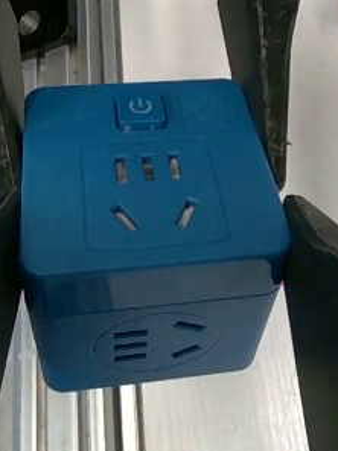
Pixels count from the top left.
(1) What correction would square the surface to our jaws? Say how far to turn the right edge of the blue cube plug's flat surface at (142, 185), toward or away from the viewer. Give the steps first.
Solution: Normal (right, down, forward): (0.05, -0.55, -0.83)
Line between the fingertips: (1.00, 0.01, -0.02)
Result: Turn it toward the viewer by 4°.
